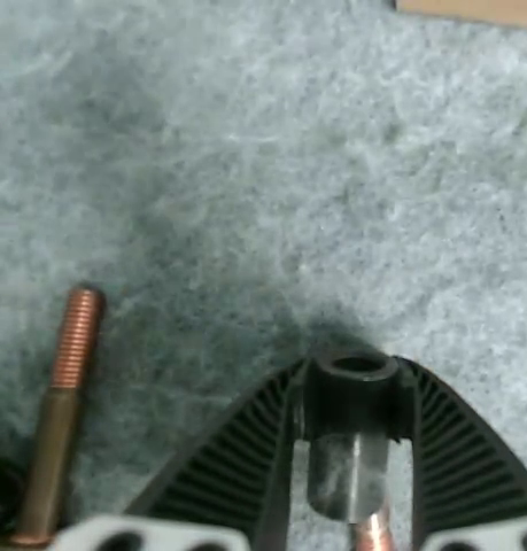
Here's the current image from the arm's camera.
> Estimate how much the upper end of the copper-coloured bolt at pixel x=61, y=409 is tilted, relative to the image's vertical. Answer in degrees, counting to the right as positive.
12
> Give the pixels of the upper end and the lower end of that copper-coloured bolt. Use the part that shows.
x=89, y=288 and x=33, y=545
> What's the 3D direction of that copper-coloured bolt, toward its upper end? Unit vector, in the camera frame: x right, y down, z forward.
[0.15, -0.97, 0.18]
